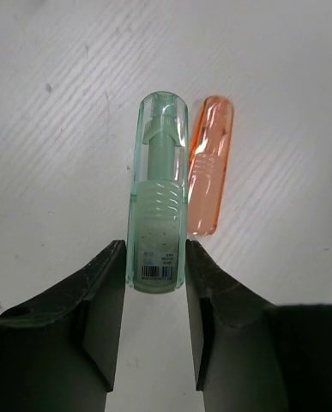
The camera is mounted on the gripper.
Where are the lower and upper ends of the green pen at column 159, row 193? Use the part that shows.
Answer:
column 155, row 293 and column 163, row 91
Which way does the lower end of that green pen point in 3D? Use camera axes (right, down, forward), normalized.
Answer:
[-0.04, 1.00, -0.08]
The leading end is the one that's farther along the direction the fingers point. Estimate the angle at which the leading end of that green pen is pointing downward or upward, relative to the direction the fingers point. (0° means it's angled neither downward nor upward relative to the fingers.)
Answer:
Up by 35 degrees
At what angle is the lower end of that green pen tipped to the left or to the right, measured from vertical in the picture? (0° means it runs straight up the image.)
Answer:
Left by 2 degrees
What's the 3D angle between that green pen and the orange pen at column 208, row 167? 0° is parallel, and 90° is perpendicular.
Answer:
5 degrees
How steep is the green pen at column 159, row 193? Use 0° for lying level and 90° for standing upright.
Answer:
6 degrees
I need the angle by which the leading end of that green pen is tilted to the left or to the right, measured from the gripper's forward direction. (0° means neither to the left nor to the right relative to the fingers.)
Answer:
Right by 3 degrees
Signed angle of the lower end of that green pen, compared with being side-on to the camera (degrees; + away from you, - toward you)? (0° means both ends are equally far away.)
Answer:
-7
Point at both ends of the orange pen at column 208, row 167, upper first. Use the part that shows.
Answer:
column 215, row 96 and column 202, row 235
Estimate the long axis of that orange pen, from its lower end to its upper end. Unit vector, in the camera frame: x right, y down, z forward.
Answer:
[0.09, -1.00, 0.02]
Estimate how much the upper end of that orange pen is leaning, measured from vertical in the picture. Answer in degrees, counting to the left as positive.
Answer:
-5
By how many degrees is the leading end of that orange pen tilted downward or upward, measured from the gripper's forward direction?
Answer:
Up by 39 degrees
